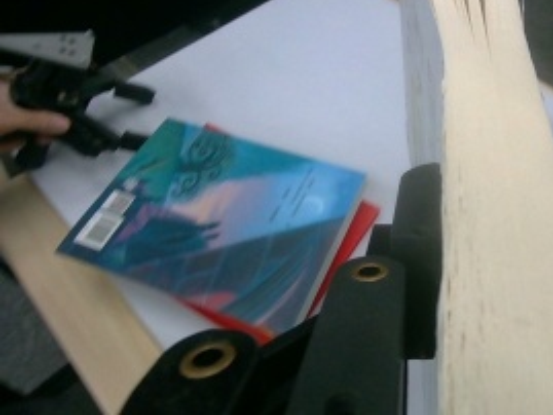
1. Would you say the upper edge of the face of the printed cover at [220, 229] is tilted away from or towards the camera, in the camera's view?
away
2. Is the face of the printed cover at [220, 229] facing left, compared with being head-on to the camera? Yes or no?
yes
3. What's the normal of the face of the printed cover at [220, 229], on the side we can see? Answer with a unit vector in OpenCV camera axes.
(-0.28, -0.46, -0.84)
